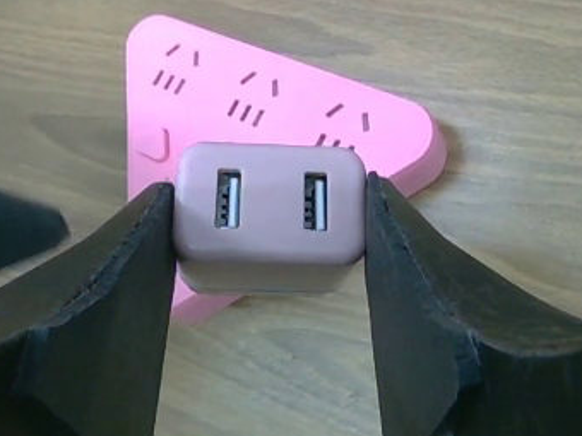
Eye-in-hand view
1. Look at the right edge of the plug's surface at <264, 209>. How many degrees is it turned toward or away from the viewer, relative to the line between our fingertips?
away from the viewer by 4 deg
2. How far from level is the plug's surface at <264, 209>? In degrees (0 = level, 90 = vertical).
27 deg
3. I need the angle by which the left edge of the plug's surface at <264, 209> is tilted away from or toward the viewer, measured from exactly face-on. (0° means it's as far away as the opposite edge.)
0 deg
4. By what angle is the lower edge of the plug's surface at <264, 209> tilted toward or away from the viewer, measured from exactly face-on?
toward the viewer by 10 deg
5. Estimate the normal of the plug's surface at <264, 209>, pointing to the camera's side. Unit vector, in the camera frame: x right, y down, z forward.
(0.04, -0.16, -0.99)
